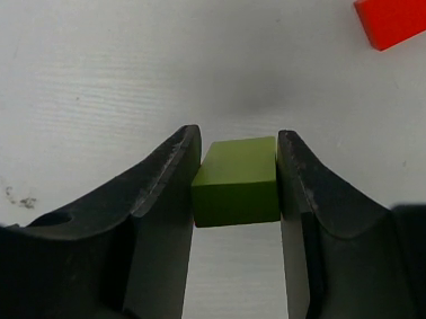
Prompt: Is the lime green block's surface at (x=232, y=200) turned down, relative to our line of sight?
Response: yes

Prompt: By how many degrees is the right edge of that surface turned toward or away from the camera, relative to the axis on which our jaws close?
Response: 0 degrees

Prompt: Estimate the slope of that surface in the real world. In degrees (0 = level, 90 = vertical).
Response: 5 degrees

